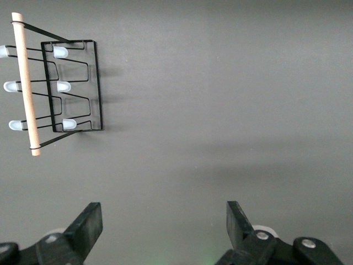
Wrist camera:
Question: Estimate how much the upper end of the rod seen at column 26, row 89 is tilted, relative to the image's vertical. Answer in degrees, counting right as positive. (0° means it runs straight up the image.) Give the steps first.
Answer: Ends: upper column 15, row 12; lower column 35, row 155
Result: -8

